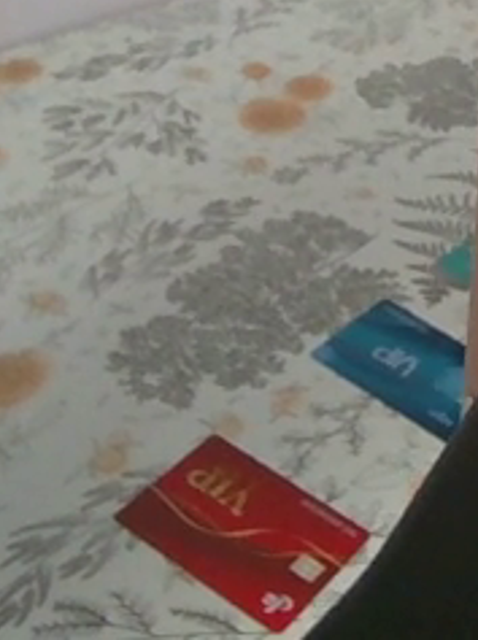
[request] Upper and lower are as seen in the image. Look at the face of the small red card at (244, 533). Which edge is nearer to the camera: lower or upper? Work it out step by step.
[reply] Normal (right, down, forward): [0.00, -0.75, -0.67]
Result: The lower edge.
